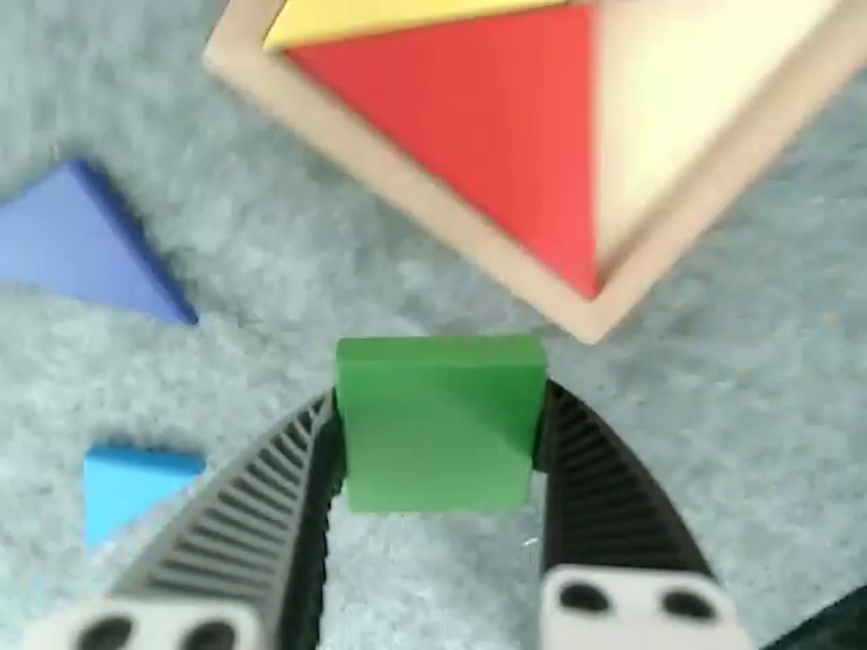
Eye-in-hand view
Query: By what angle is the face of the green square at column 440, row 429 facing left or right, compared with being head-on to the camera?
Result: Right by 3°.
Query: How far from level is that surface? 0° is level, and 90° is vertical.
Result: 10°.
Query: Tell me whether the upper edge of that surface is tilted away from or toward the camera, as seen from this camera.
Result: Toward.
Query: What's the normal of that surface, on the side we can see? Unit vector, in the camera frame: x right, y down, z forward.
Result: [0.03, 0.54, -0.84]
